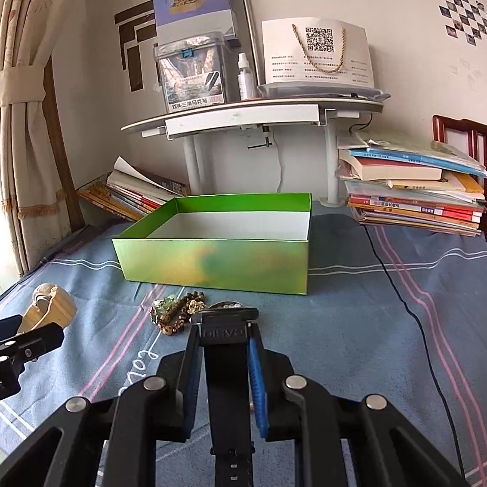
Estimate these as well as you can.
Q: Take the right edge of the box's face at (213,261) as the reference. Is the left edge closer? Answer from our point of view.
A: No
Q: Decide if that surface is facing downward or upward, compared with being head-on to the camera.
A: Down
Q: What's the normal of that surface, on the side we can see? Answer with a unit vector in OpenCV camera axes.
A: (-0.25, 0.44, -0.86)
